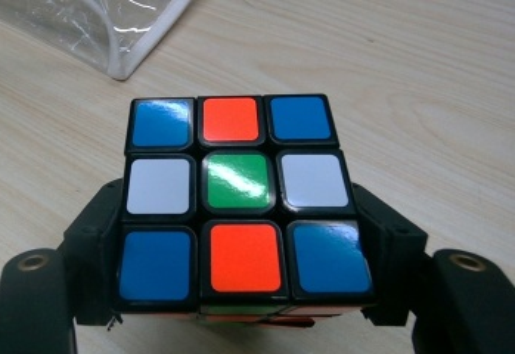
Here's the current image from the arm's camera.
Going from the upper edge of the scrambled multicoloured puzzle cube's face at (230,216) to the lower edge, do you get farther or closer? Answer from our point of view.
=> closer
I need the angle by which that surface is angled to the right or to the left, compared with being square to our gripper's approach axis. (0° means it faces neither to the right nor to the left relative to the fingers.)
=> left by 5 deg
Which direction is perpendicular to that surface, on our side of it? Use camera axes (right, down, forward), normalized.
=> [0.10, -0.45, -0.89]
